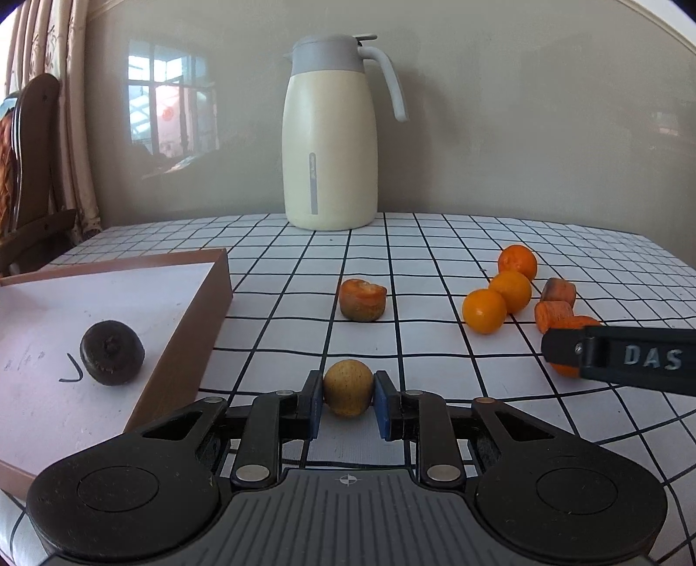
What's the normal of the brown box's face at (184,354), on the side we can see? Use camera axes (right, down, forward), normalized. [0.99, -0.01, 0.11]
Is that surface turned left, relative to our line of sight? No.
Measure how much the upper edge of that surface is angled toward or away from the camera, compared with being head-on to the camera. Toward the camera by 1 deg.
